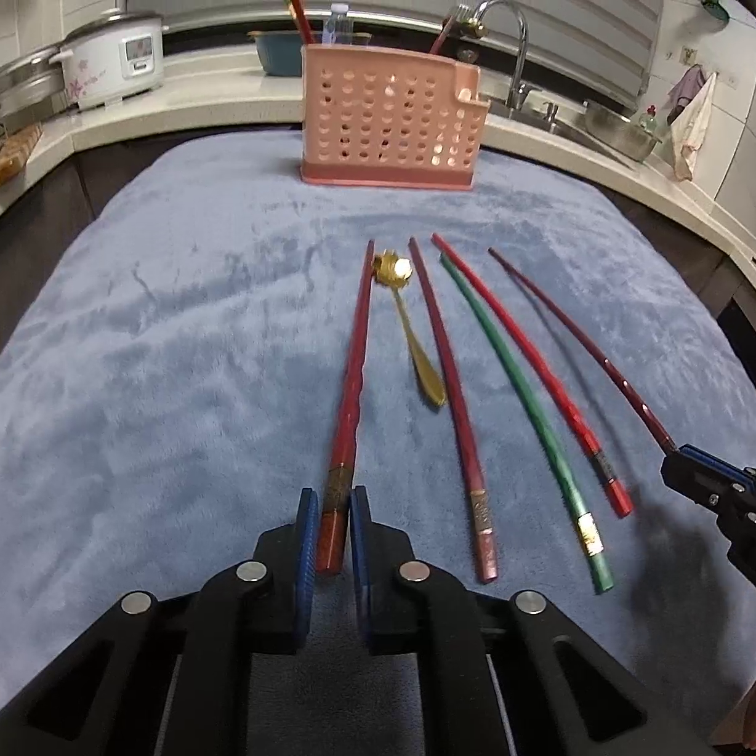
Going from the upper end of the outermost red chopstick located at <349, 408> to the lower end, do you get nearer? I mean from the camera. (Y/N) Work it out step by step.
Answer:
Ends: lower <325, 574>; upper <371, 240>
Axis, upper to lower (right, down, forward): (-0.05, 0.72, -0.69)
Result: Y
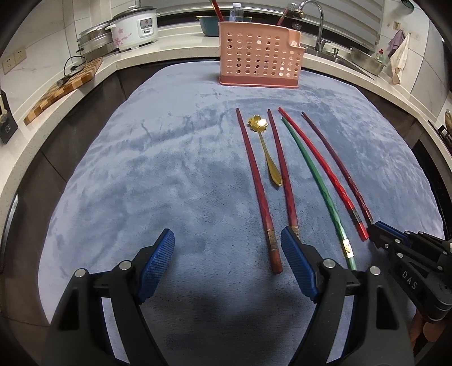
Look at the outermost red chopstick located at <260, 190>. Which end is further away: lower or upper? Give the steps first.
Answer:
Ends: upper <237, 108>; lower <277, 273>
Axis, lower to upper (right, down, forward): (-0.10, -0.81, 0.59)
Result: upper
